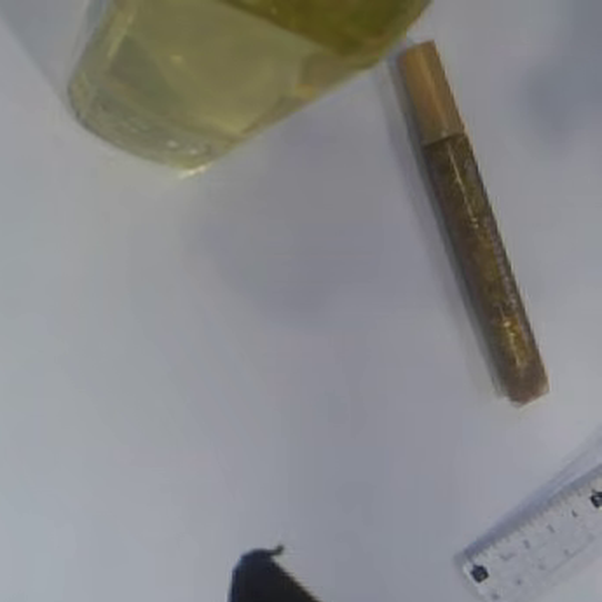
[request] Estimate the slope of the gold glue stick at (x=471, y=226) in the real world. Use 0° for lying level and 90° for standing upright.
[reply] 0 degrees.
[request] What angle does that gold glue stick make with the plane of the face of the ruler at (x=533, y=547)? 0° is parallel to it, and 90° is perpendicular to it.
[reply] 0 degrees.
